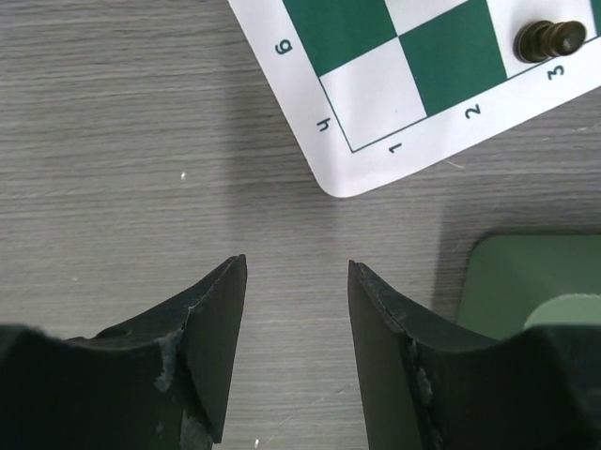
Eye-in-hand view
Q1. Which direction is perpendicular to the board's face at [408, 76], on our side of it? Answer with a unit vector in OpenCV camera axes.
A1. (-0.02, 0.38, -0.92)

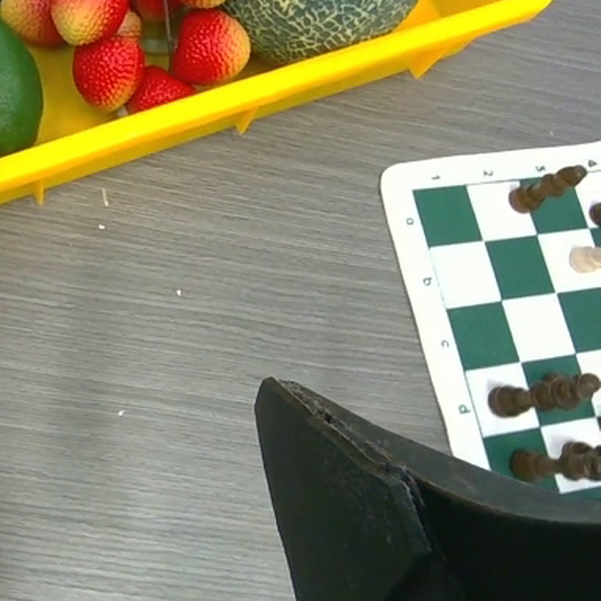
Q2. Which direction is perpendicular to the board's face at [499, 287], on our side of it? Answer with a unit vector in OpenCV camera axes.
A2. (0.40, -0.24, -0.88)

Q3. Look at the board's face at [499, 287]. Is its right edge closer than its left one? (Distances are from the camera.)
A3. nope

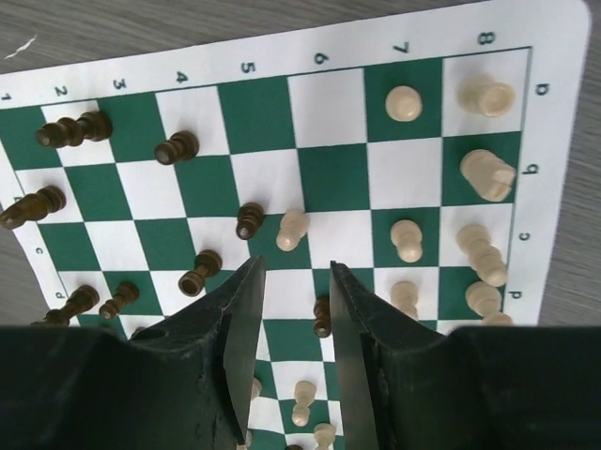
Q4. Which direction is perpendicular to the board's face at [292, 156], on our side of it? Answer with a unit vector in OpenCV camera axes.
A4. (-0.17, 0.40, -0.90)

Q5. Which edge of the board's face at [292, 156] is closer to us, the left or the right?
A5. right

